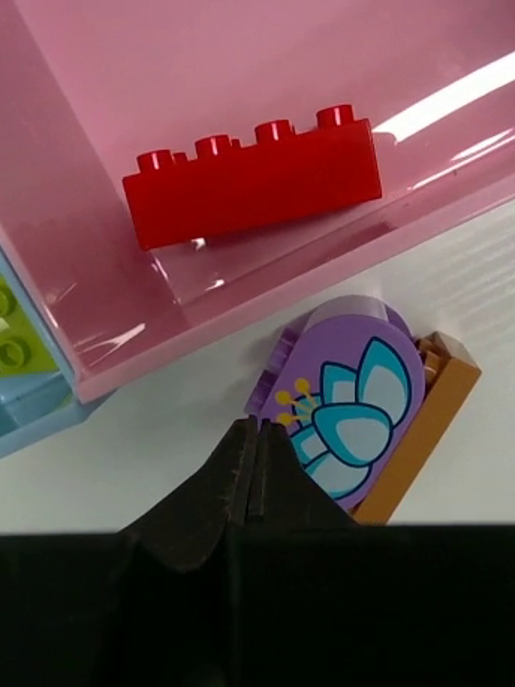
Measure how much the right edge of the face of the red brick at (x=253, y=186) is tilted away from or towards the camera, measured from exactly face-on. Towards by 9 degrees
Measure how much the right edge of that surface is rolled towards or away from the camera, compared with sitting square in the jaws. Towards by 6 degrees
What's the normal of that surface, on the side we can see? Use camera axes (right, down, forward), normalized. x=-0.15, y=0.23, z=-0.96
